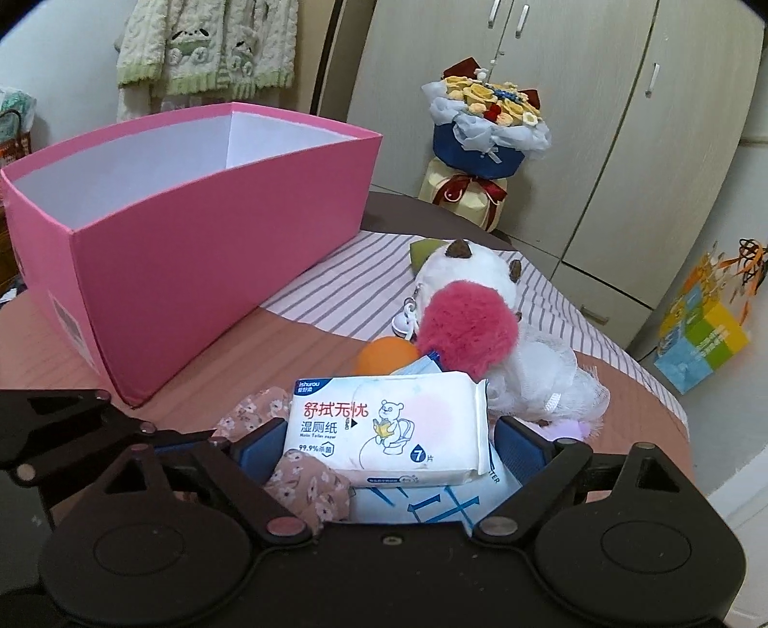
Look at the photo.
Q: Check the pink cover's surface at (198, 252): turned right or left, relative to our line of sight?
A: right
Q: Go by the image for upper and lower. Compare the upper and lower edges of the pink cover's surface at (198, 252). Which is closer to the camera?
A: upper
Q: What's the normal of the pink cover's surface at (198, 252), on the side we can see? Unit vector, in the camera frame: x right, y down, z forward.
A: [0.88, 0.43, -0.19]
